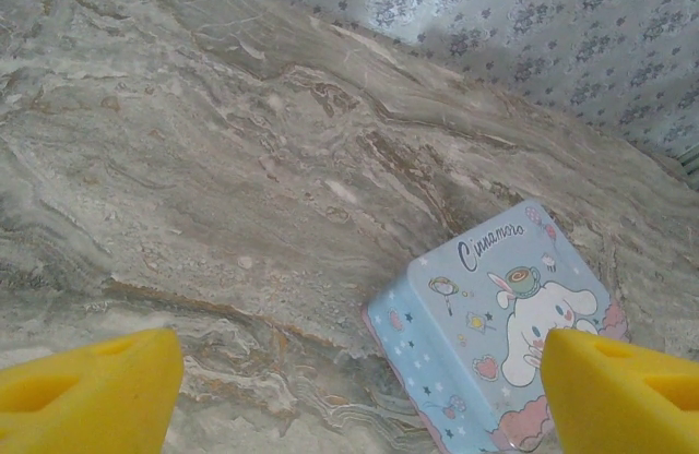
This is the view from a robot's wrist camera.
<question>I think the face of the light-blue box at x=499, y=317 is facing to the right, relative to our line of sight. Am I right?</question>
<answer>yes</answer>
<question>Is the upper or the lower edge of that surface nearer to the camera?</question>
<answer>the lower edge</answer>
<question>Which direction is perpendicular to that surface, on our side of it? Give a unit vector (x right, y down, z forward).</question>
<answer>(0.42, -0.45, -0.79)</answer>
